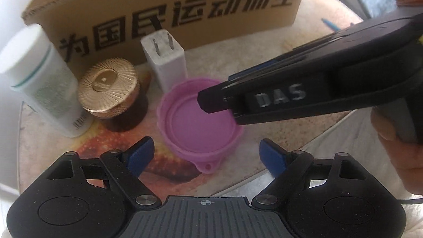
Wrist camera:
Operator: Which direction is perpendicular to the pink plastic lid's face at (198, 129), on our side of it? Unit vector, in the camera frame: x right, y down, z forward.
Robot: [0.07, -0.50, -0.86]
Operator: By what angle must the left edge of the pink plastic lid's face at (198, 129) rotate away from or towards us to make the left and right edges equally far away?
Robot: turn it 1 deg away from us
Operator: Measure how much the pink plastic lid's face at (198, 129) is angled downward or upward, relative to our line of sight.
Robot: 27 deg upward
